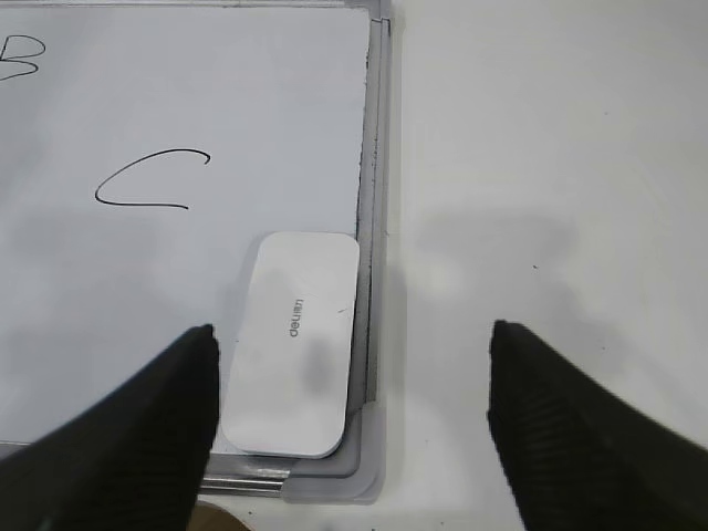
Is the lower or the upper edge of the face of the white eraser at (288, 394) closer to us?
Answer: Lower.
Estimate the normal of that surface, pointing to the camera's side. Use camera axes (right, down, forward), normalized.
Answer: x=-0.03, y=-0.44, z=-0.90
